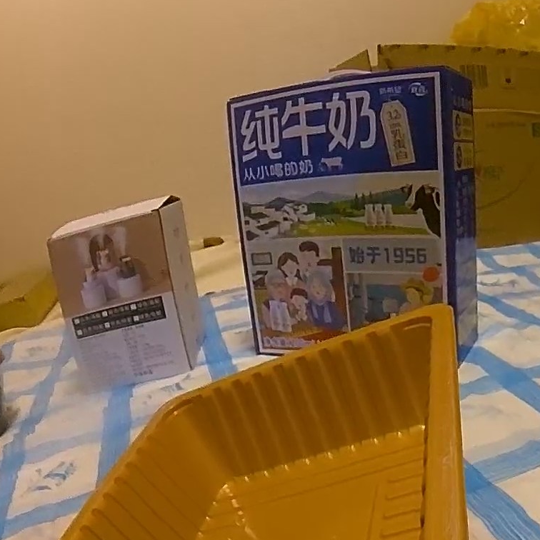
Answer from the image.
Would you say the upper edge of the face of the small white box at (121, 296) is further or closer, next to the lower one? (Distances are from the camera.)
Closer
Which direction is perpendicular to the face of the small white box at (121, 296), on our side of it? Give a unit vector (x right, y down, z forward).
[-0.03, 0.18, -0.98]
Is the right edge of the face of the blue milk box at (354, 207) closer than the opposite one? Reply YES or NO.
YES
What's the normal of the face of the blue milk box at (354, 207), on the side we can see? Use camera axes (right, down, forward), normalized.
[-0.54, 0.23, -0.81]
